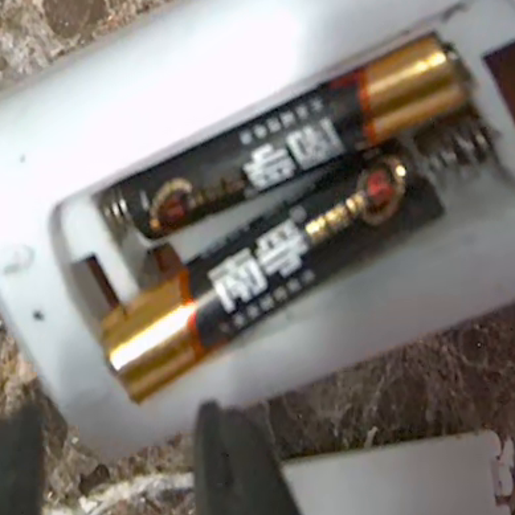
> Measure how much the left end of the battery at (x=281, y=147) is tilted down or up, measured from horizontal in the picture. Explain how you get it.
Ends: left (x=108, y=225); right (x=459, y=65)
Result: down by 24°
